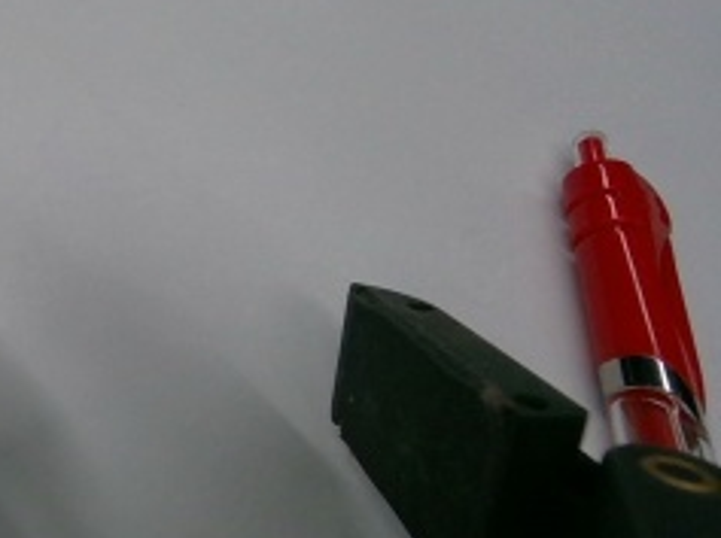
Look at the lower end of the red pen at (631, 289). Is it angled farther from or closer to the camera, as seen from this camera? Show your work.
Ends: lower (674, 457); upper (591, 133)
Axis, upper to lower (right, down, forward): x=0.00, y=0.83, z=-0.56
Result: closer
